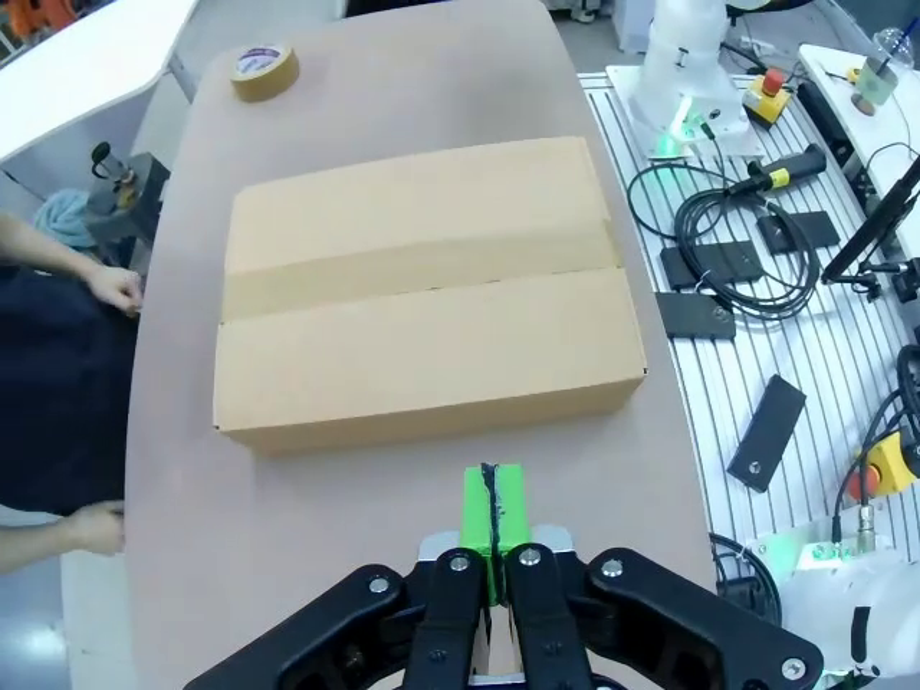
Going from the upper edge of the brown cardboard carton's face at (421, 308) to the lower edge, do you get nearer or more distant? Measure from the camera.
Nearer.
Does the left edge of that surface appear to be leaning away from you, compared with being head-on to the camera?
Yep.
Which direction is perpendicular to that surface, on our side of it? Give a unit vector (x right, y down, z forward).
x=-0.08, y=-0.37, z=-0.93
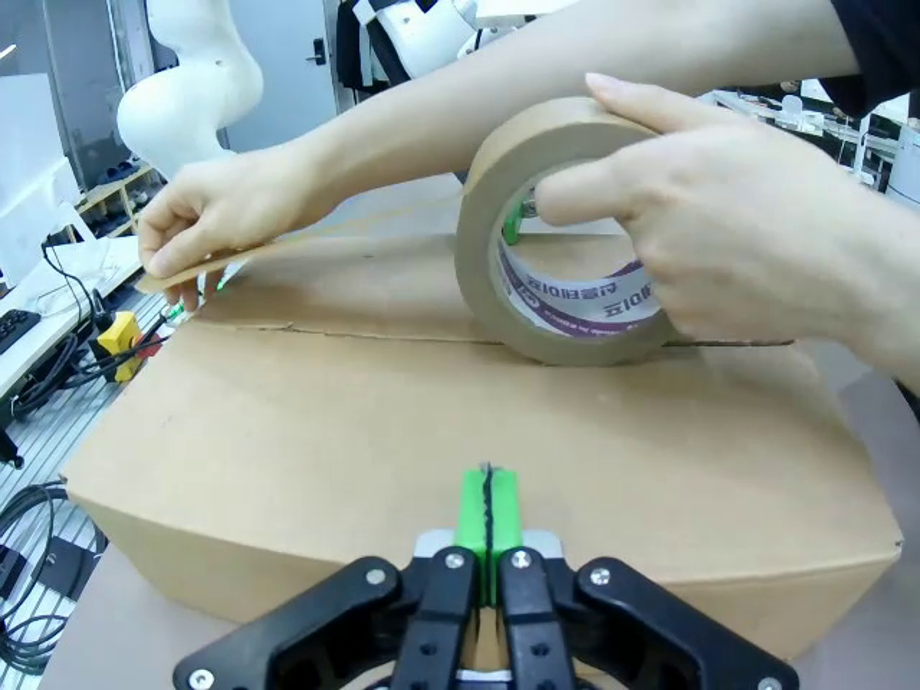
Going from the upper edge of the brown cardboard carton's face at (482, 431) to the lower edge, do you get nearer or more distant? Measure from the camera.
Nearer.
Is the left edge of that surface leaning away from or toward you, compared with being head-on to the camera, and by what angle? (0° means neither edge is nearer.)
3° away from me.
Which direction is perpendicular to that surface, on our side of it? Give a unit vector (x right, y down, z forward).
x=-0.07, y=-0.80, z=-0.59
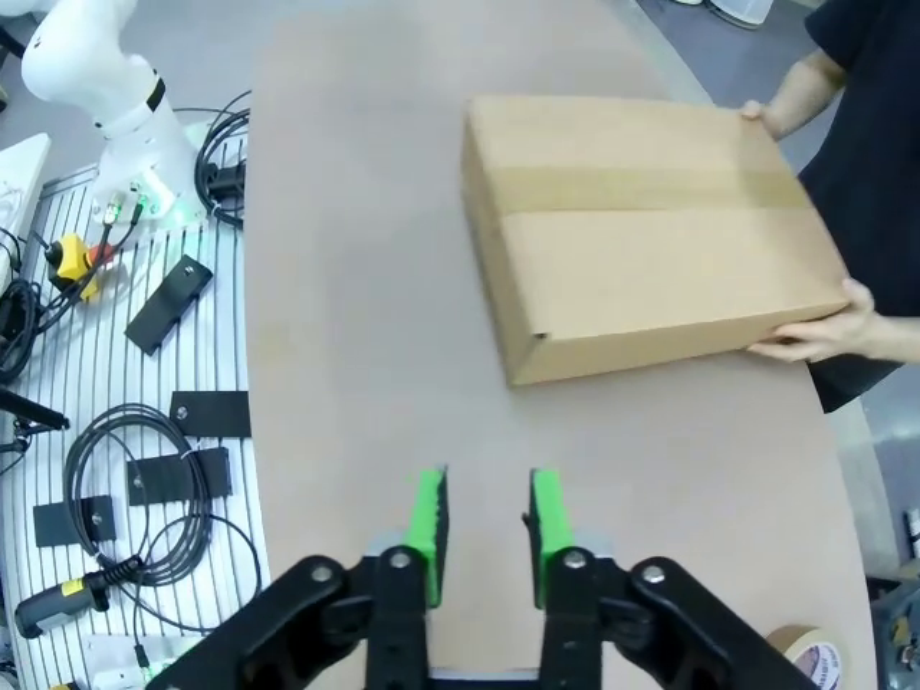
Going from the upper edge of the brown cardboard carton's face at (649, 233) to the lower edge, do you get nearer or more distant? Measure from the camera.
Nearer.
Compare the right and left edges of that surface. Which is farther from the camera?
The right edge.
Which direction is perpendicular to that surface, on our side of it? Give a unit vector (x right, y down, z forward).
x=0.09, y=-0.39, z=-0.92
